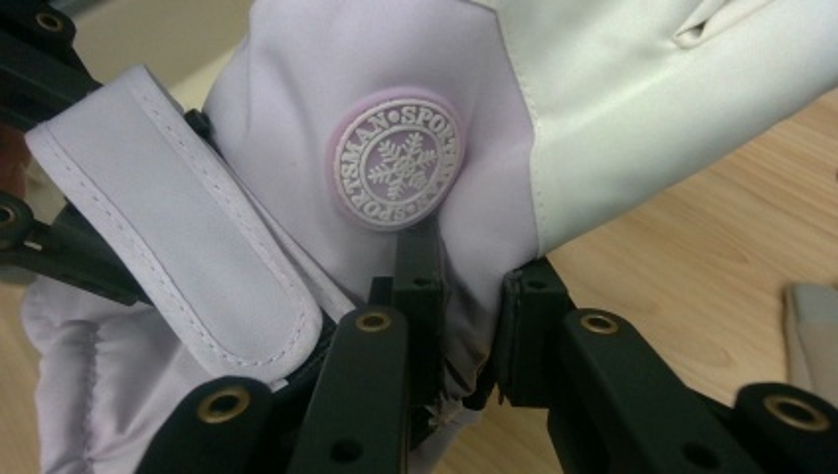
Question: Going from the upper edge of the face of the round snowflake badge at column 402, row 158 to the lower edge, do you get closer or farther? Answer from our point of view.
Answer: farther

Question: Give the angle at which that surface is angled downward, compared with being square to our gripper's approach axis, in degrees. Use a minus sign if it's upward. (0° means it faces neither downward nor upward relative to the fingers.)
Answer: 12

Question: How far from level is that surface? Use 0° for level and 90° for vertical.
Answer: 61°

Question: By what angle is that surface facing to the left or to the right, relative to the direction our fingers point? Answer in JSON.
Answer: {"direction": "right", "degrees": 11}

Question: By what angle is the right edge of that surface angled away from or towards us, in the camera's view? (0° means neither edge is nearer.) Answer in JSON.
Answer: {"direction": "away", "degrees": 10}

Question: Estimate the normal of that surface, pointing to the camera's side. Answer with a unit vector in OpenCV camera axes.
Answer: [0.19, 0.49, -0.85]

